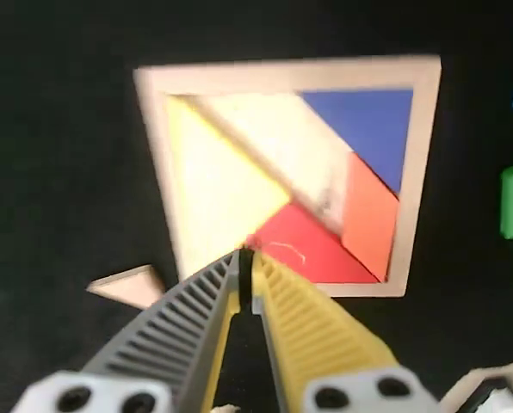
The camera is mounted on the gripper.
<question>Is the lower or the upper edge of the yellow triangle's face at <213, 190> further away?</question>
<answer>lower</answer>
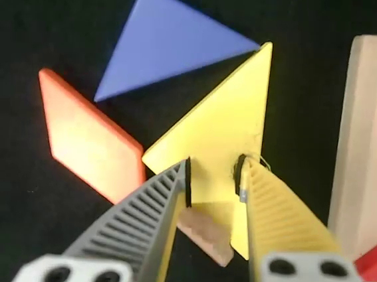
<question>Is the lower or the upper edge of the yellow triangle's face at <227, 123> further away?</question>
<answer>lower</answer>
